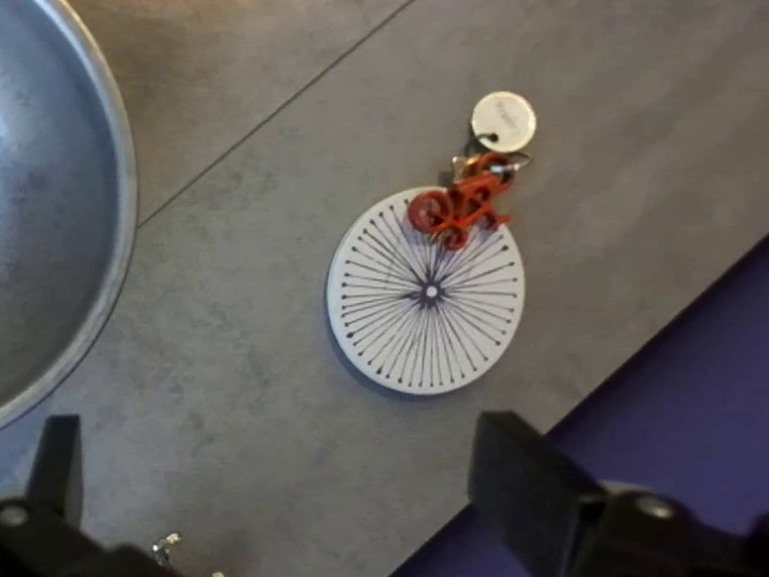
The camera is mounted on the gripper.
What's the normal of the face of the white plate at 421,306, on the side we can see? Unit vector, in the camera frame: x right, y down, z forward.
x=0.40, y=-0.01, z=-0.92
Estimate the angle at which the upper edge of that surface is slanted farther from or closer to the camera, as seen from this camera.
1 degree closer to the camera
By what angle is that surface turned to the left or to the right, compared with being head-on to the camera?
26 degrees to the right
